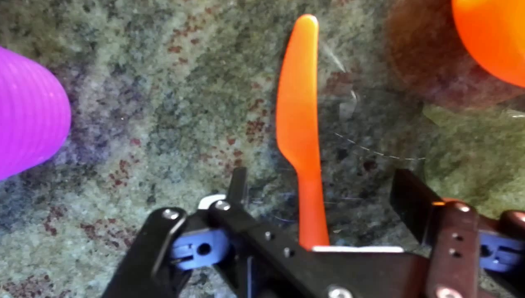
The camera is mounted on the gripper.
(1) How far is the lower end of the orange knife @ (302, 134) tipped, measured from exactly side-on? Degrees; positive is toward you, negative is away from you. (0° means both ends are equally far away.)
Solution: -4
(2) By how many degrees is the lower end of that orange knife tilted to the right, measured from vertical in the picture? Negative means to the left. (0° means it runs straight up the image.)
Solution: 4
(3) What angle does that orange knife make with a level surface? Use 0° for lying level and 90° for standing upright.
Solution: 1 deg.
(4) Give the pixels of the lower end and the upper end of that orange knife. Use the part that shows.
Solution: (311, 250) and (294, 15)
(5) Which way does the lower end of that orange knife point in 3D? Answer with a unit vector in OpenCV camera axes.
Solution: [0.09, 0.99, 0.09]
